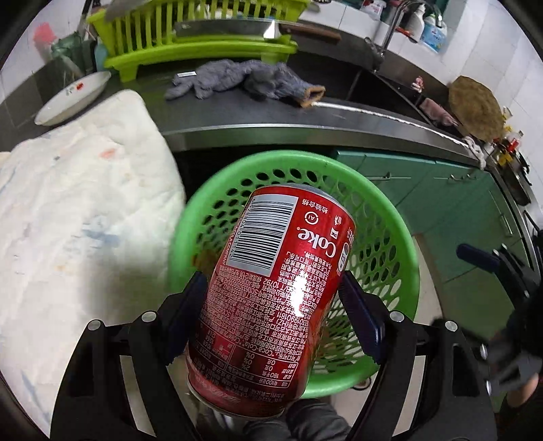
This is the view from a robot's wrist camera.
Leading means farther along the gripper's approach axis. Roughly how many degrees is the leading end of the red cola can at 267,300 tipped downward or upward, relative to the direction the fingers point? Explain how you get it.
Ends: upper 306,184; lower 224,411
Axis, lower to upper (right, down, forward): (0.33, -0.88, 0.35)
Fingers: (0.00, -0.27, 0.96)
Result: 53° upward

